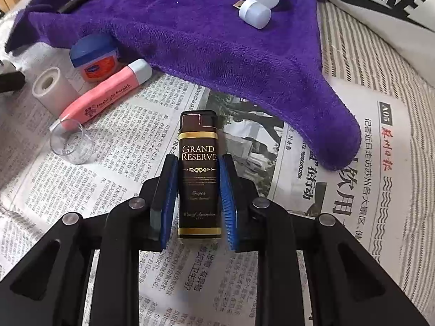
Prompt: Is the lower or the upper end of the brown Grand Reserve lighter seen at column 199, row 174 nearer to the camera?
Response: the lower end

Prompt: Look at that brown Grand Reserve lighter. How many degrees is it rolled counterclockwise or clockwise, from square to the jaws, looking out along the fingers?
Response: 3 degrees counterclockwise

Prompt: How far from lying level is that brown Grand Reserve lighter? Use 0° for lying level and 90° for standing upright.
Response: 4 degrees

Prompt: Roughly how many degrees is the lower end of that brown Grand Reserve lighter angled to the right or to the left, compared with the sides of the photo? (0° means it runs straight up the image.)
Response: 2 degrees to the right

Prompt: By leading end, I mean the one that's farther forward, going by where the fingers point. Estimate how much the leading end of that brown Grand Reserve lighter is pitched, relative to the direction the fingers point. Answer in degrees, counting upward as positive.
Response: 46

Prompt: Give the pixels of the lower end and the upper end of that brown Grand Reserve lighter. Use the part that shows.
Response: column 202, row 238 and column 196, row 110

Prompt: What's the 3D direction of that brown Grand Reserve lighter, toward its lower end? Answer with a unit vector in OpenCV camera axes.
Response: [0.07, 0.97, -0.25]

